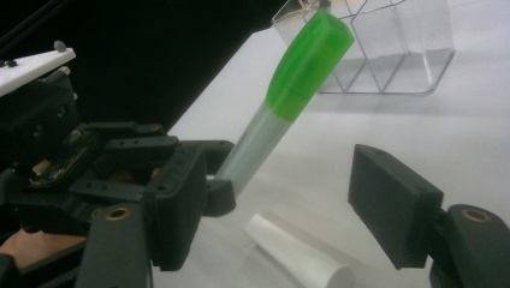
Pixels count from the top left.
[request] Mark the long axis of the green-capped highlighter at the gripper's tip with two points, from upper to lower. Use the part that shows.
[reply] [337, 18] and [226, 188]
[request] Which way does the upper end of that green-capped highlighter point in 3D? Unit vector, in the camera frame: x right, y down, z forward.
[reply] (0.43, -0.67, -0.60)
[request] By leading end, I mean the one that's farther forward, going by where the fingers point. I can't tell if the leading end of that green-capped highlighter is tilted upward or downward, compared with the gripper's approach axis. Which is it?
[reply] Down.
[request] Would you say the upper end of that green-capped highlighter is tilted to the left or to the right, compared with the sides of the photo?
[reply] Right.
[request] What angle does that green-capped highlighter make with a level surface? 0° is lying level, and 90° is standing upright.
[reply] 30°.
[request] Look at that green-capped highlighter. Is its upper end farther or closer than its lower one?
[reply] Closer.
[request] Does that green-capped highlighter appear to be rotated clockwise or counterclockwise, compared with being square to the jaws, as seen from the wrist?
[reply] CW.
